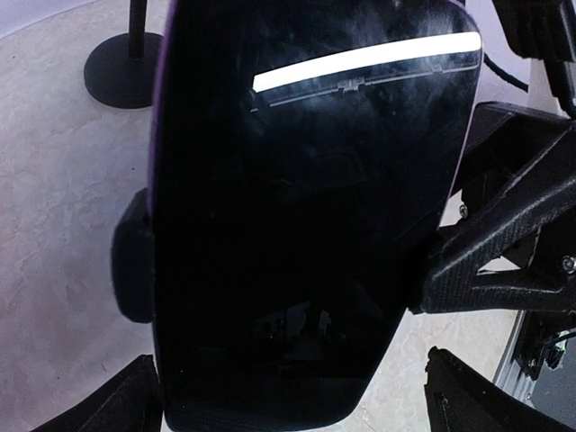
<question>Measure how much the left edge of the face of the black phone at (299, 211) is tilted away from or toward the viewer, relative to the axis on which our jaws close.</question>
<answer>12 degrees toward the viewer.</answer>
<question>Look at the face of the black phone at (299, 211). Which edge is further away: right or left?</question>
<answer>The right edge.</answer>
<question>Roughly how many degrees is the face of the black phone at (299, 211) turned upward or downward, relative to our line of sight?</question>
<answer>23 degrees downward.</answer>
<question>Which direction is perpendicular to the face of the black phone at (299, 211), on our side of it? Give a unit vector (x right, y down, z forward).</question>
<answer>[0.20, 0.39, -0.90]</answer>
